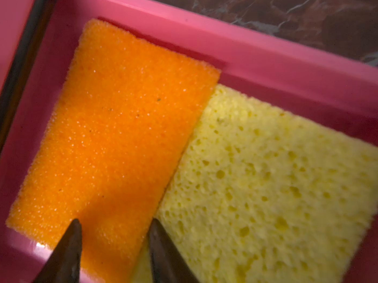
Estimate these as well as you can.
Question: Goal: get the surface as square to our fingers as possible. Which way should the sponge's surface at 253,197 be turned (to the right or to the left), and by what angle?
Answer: turn it 10° right

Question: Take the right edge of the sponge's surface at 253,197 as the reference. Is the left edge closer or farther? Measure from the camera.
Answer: closer

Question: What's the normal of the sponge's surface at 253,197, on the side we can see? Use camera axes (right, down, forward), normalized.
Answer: [0.24, 0.03, -0.97]

